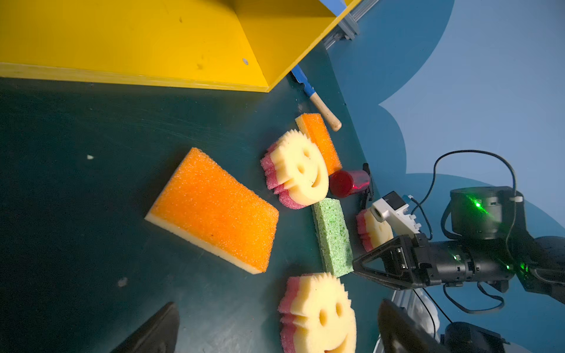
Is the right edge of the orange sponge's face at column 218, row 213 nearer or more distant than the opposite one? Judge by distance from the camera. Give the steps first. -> Normal (right, down, forward): x=0.70, y=-0.33, z=-0.63
Result: more distant
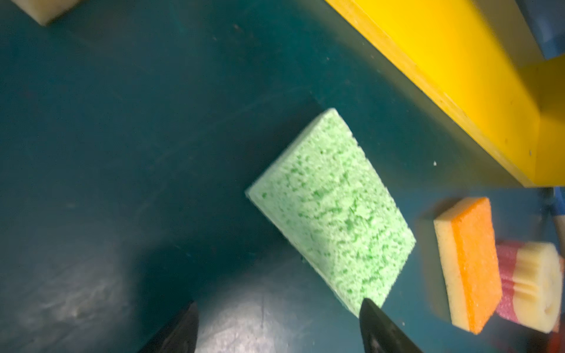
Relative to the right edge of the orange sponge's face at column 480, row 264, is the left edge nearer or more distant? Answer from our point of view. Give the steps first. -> Normal (right, down, forward): x=0.43, y=-0.09, z=-0.90
Result: nearer
